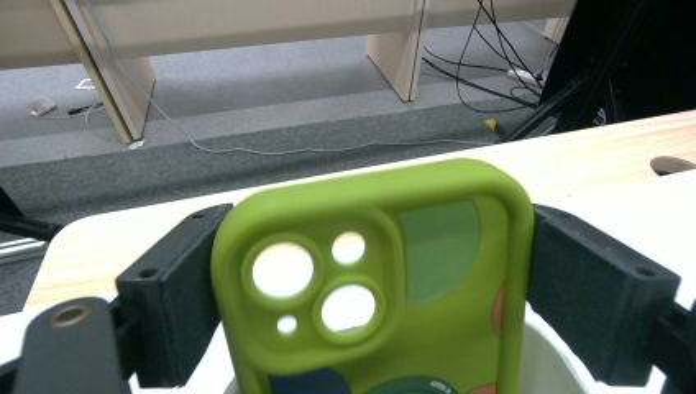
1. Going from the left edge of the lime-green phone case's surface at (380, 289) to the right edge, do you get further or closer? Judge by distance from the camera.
further
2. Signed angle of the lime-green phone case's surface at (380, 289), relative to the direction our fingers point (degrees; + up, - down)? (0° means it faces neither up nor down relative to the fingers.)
2
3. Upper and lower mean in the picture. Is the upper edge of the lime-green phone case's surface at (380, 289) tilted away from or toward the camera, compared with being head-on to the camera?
toward
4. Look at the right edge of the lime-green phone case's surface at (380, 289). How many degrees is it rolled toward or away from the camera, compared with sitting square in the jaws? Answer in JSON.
{"direction": "away", "degrees": 8}
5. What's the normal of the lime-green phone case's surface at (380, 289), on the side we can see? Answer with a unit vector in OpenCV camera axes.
(0.14, 0.27, -0.95)
